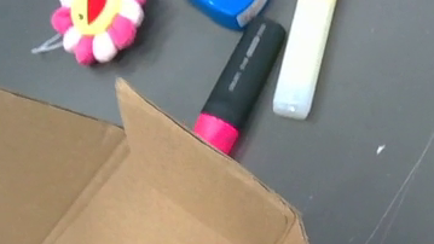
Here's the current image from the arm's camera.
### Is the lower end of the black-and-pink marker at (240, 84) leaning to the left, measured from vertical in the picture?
yes

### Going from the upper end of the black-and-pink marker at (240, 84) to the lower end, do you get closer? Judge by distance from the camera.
yes

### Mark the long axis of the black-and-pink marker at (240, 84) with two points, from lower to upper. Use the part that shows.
(209, 144) and (272, 19)

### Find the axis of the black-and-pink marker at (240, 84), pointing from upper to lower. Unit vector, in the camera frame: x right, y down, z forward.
[-0.46, 0.84, -0.28]

